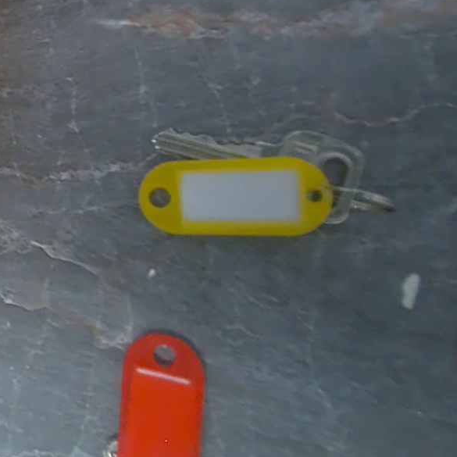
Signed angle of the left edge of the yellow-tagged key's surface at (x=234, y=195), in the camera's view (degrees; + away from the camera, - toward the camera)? -8
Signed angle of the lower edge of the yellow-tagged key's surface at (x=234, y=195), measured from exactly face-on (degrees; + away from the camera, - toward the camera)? -5
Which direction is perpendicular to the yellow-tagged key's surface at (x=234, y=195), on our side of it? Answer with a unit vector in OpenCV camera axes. x=0.13, y=-0.04, z=-0.99
